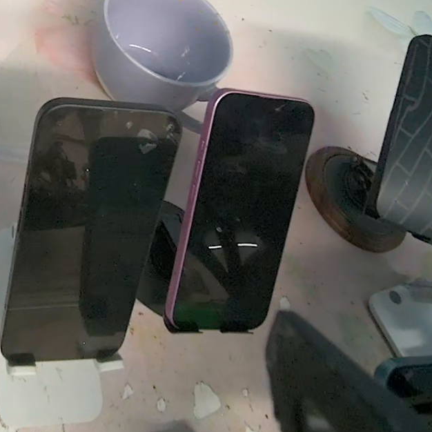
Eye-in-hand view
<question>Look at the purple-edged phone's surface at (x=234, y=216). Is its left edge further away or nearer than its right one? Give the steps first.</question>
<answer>Normal (right, down, forward): x=0.51, y=0.42, z=-0.75
Result: nearer</answer>
